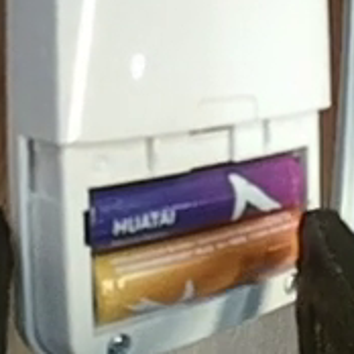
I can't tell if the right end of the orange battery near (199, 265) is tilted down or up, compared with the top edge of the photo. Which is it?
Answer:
Up.
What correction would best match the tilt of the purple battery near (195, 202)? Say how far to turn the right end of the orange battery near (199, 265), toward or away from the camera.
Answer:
Turn it away from the camera by 1 degree.
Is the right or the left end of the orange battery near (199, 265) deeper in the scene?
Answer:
The right end.
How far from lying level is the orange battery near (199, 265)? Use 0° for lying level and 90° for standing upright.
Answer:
9 degrees.
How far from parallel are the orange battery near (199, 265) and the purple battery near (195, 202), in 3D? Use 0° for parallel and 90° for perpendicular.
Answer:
1 degree.
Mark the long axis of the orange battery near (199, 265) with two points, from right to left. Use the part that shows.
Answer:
(307, 233) and (89, 292)
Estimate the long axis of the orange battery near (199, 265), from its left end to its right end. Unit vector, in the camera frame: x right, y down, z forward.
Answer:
x=0.79, y=-0.14, z=0.59
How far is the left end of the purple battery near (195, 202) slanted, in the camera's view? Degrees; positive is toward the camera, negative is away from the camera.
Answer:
39
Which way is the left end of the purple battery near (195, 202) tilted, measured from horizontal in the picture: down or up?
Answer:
Down.
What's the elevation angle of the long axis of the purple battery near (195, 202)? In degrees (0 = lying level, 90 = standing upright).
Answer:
10 degrees.
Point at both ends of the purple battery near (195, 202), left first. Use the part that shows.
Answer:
(84, 221) and (305, 178)
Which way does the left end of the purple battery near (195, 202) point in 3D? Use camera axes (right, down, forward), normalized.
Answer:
x=-0.79, y=0.12, z=-0.60
